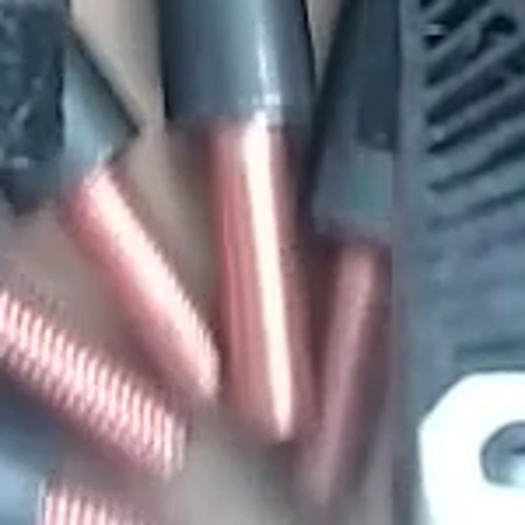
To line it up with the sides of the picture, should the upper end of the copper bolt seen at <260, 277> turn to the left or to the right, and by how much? Turn it 5 deg to the right.
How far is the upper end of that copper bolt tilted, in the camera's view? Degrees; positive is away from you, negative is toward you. -3
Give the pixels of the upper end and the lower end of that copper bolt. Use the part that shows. <245, 124> and <275, 440>
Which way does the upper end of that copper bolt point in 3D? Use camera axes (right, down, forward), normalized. [-0.09, -0.99, -0.04]
